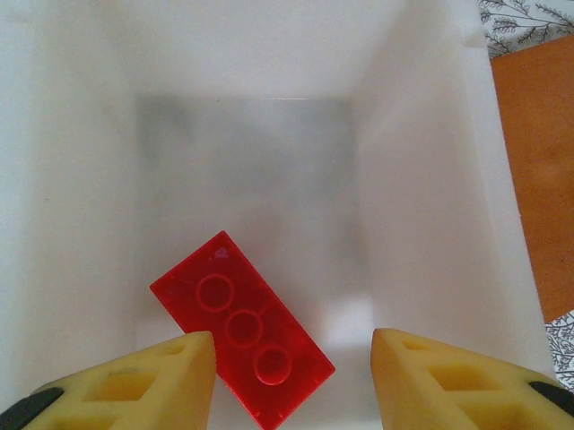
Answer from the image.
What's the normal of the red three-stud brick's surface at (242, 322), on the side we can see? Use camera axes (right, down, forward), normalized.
x=0.12, y=-0.13, z=-0.98
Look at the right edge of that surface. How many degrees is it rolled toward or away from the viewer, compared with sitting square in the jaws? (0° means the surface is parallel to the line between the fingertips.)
Away by 8 degrees.
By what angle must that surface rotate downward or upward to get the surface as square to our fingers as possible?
Turn it down by 33 degrees.
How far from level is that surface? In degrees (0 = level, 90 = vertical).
4 degrees.
